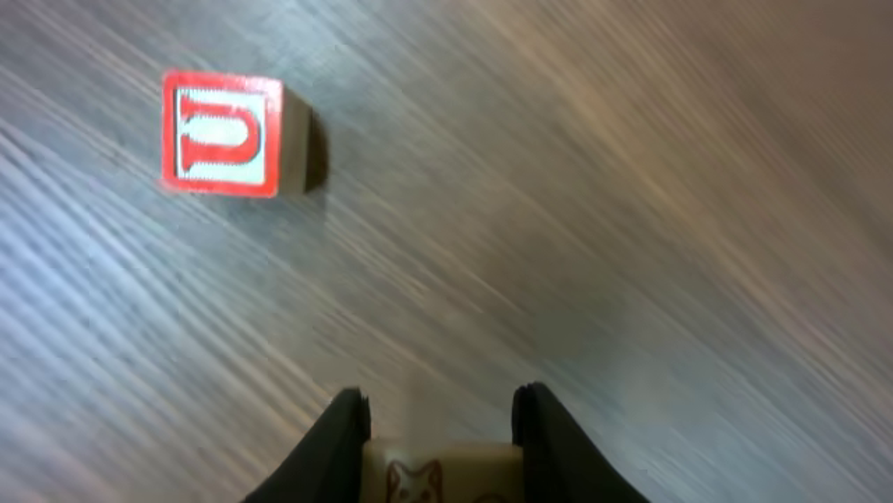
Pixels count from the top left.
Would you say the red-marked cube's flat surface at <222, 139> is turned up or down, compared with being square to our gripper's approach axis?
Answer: up
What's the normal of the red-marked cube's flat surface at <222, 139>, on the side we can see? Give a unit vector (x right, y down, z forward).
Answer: (0.02, 0.13, -0.99)
